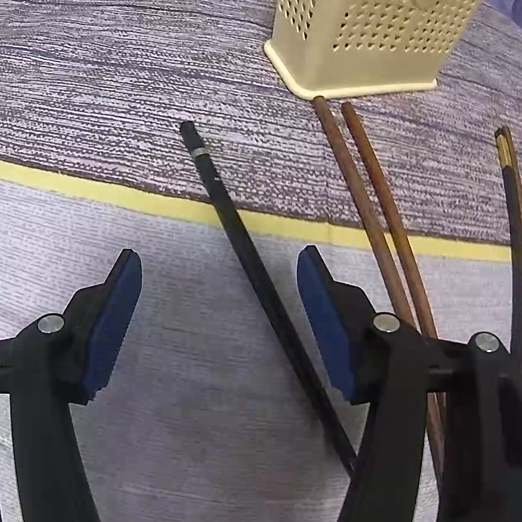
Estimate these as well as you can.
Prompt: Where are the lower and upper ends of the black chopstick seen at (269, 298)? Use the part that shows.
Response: (355, 469) and (183, 121)

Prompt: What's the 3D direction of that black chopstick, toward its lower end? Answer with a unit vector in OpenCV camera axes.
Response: [0.43, 0.87, -0.26]

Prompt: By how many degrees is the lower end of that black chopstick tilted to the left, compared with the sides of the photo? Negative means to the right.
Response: -26

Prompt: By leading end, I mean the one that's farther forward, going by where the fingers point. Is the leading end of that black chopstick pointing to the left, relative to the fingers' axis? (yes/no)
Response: Yes

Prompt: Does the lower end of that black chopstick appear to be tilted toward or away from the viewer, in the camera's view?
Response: Toward the viewer

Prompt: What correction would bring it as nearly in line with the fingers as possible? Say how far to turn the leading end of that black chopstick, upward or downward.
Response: Turn it 40° downward

